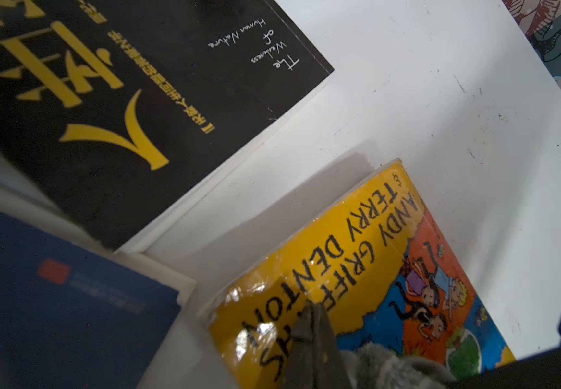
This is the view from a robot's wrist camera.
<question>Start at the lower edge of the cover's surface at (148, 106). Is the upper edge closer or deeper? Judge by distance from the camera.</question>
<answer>deeper</answer>
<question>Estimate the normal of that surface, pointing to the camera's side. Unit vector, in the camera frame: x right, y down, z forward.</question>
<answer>x=0.29, y=-0.29, z=-0.91</answer>
